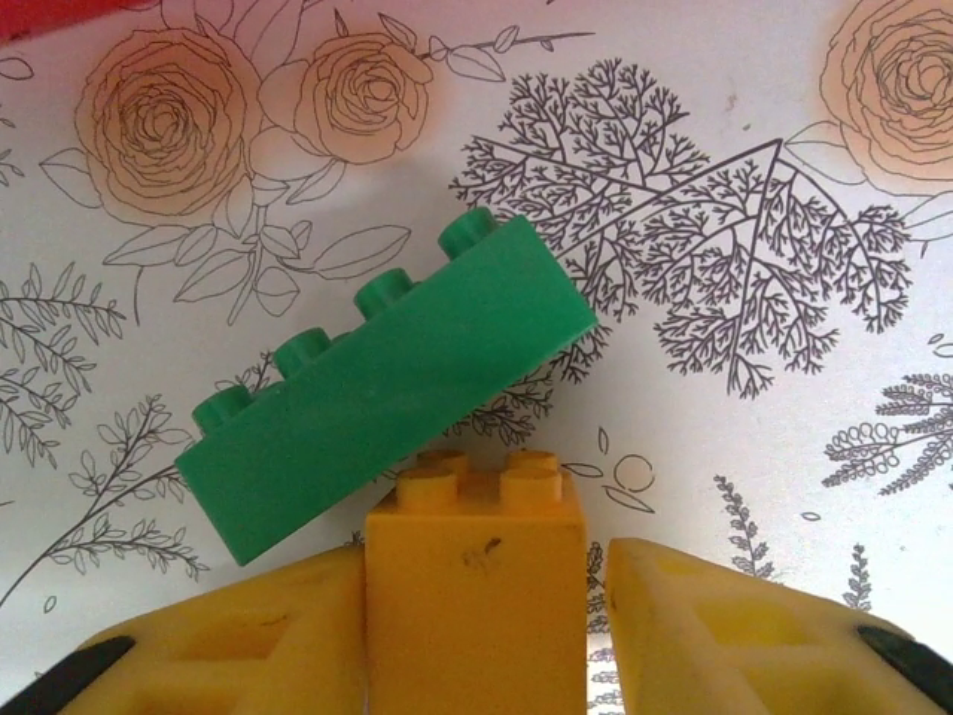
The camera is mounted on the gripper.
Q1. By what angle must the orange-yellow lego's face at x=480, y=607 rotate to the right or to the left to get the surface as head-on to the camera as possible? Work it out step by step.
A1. Normal (right, down, forward): [-0.09, 0.03, -1.00]
Result: turn it right by 5 degrees

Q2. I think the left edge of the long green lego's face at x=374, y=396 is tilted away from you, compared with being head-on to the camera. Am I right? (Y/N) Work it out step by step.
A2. Normal (right, down, forward): [-0.08, 0.03, -1.00]
Result: Y

